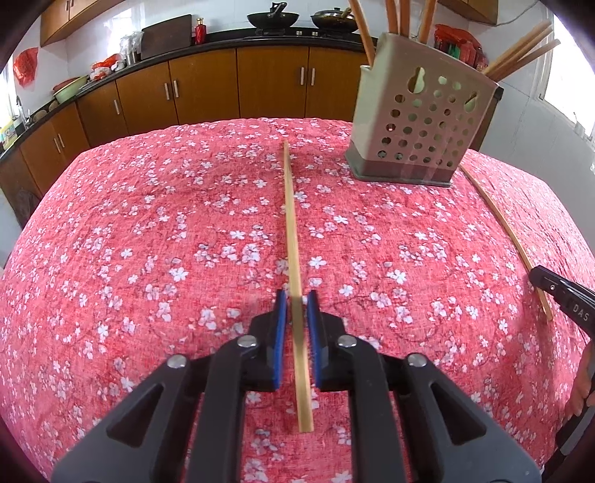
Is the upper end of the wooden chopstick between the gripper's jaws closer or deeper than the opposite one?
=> deeper
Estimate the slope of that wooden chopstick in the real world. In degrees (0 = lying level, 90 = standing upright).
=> 0°
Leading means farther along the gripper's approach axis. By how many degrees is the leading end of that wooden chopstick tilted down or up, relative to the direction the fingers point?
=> 36° up
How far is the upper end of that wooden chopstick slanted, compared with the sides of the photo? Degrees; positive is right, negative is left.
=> -4
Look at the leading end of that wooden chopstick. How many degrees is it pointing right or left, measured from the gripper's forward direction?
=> 4° left
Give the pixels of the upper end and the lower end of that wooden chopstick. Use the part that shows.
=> 285,140 and 306,432
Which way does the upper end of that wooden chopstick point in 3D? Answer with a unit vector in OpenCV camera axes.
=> (-0.07, -0.78, 0.63)
